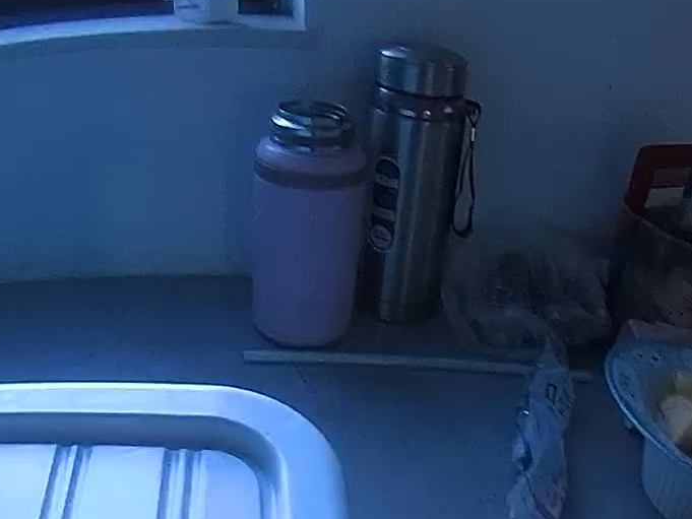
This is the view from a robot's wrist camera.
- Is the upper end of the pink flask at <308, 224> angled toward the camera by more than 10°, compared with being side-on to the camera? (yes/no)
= Yes.
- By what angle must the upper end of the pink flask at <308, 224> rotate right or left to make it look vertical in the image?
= Turn it 4° left.
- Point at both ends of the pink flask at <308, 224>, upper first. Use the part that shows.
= <315, 101> and <298, 349>
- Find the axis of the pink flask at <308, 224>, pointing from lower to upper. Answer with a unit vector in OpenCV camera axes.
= [0.11, -0.91, -0.39]
